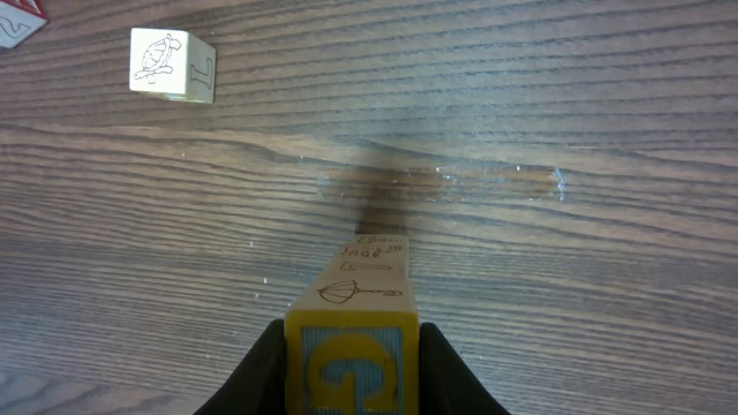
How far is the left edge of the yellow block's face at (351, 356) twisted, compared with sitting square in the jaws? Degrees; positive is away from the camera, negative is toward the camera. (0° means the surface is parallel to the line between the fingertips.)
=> 5
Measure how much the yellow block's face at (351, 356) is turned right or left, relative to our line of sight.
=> left by 8°
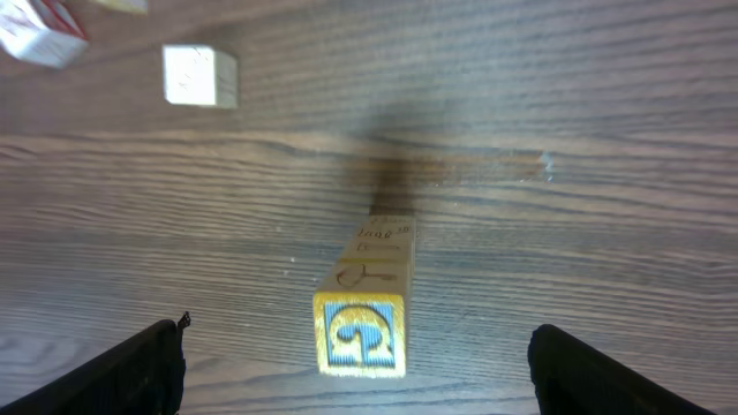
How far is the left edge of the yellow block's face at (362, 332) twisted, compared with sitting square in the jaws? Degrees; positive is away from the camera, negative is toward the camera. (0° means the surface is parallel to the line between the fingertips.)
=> 7
